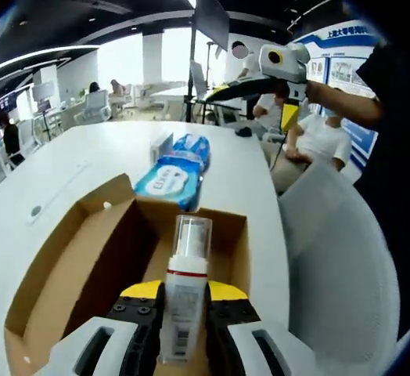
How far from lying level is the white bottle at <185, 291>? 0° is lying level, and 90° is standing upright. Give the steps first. Ends: upper <192, 215>; lower <177, 365>
Axis, lower to upper (right, down, forward): (0.05, -0.91, 0.41)
Up: (0.10, -0.78, -0.62)
Result: 27°.
